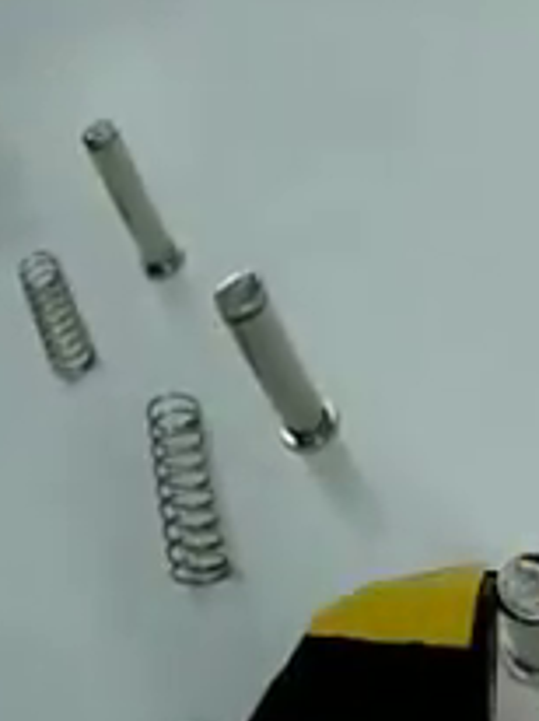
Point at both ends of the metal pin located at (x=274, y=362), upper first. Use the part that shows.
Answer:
(x=229, y=278) and (x=321, y=444)
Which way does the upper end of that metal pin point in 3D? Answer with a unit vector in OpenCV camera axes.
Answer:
(-0.32, -0.57, -0.76)
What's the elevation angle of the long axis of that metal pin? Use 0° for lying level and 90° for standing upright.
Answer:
88 deg
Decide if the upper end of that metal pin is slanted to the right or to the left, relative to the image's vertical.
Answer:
Left
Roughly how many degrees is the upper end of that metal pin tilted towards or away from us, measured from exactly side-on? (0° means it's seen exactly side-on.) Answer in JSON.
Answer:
{"direction": "towards", "degrees": 51}
